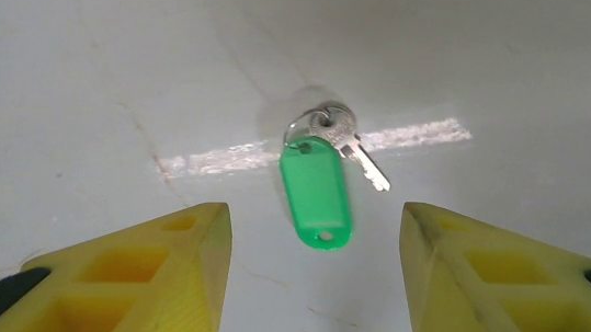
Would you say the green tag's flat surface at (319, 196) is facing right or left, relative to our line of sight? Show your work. Normal (right, down, forward): (-0.21, 0.51, -0.83)
Result: left
